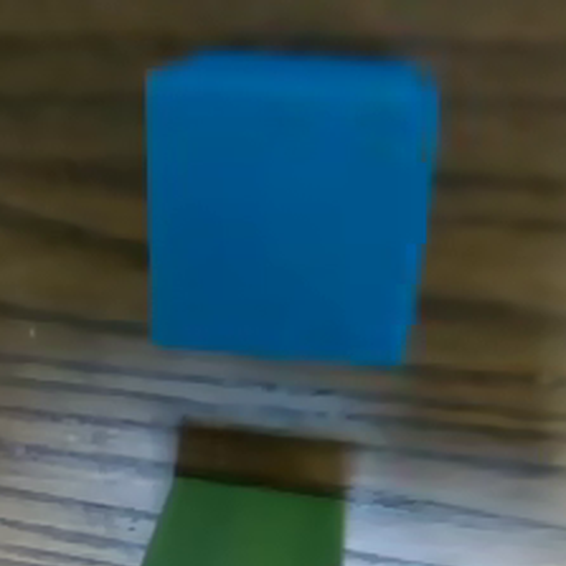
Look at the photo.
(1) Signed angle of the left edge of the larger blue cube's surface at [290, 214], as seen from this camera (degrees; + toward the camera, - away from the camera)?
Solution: -6
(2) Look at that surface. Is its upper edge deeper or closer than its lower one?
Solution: closer
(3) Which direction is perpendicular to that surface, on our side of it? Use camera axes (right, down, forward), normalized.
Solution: x=-0.11, y=0.27, z=-0.96
